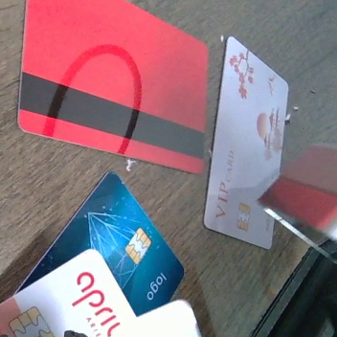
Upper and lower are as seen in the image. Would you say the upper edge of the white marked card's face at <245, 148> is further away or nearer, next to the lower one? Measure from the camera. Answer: Further away.
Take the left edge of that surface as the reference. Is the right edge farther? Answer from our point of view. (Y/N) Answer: Y
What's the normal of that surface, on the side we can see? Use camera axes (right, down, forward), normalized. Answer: (0.78, -0.10, -0.62)
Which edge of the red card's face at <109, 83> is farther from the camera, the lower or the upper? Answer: Upper.
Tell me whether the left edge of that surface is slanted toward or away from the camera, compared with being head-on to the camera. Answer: Toward.
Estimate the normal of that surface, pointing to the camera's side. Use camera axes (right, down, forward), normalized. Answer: (0.78, -0.11, -0.62)
